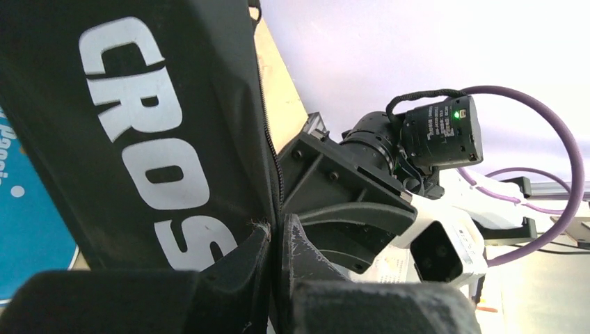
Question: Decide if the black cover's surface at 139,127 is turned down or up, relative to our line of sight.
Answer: down

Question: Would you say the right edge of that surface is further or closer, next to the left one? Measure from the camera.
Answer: closer

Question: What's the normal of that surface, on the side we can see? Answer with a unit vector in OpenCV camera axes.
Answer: [-0.19, 0.30, -0.93]

